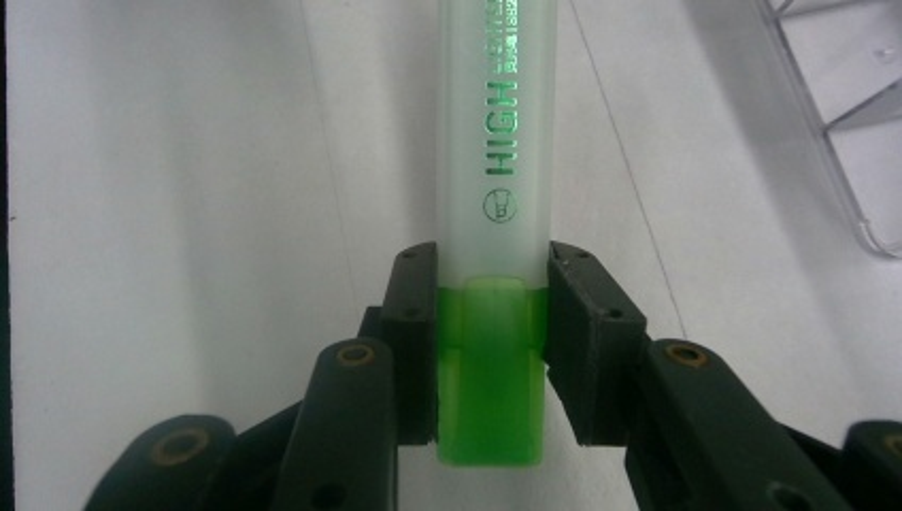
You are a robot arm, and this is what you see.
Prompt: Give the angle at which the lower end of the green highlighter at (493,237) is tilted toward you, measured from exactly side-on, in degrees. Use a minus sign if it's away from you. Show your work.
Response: Ends: lower (482,467); upper (503,0)
Axis, upper to lower (right, down, forward): x=-0.04, y=1.00, z=0.08
Result: -3

